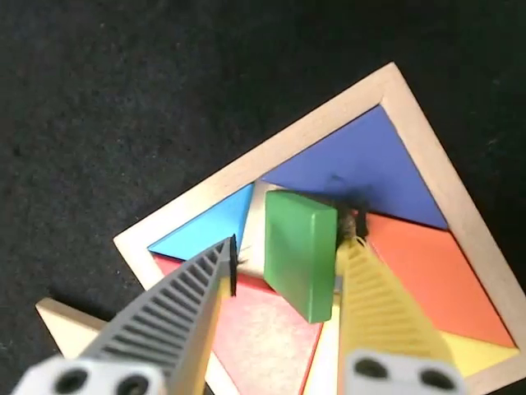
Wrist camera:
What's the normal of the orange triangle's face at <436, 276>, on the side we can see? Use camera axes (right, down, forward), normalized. (-0.10, 0.20, -0.97)
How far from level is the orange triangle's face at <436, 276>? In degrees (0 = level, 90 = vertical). 2°
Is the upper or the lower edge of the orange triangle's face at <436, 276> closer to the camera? upper
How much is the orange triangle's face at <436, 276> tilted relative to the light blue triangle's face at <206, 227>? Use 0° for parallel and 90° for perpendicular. 1°
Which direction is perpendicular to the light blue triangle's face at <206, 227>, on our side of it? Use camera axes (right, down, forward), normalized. (-0.11, 0.21, -0.97)
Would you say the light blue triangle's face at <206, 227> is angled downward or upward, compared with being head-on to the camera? down
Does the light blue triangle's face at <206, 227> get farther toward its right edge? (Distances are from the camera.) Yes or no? no
